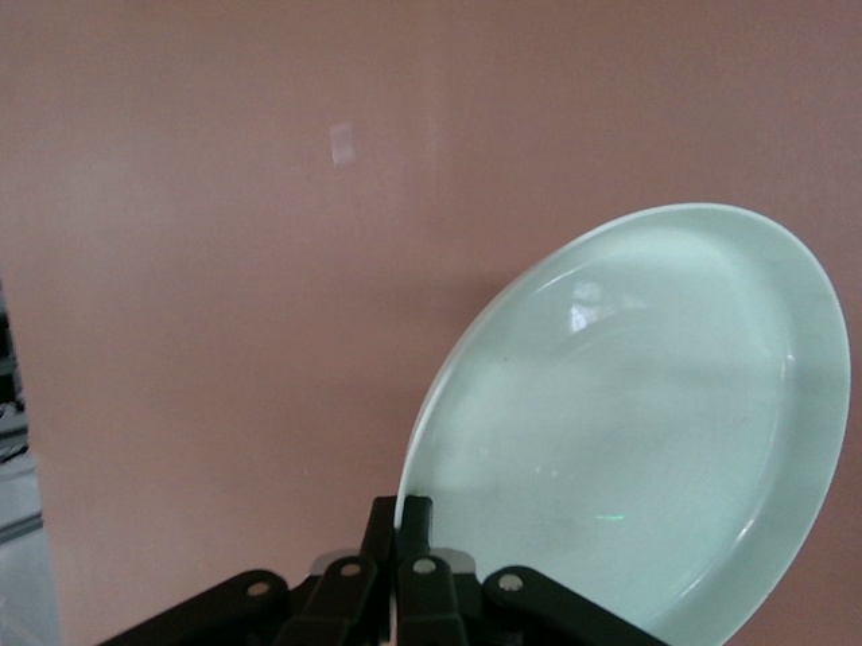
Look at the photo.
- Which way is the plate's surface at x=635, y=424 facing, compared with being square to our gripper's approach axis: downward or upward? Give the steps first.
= Normal (right, down, forward): x=0.24, y=0.28, z=-0.93
Fingers: x=0.01, y=-0.08, z=1.00
Result: downward
